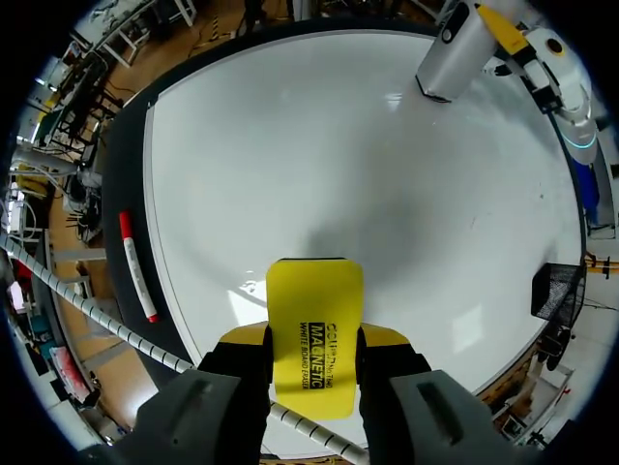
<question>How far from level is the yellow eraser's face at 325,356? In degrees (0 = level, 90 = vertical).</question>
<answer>3°</answer>
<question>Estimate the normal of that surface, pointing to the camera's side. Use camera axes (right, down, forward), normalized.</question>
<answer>(-0.03, -0.10, -0.99)</answer>
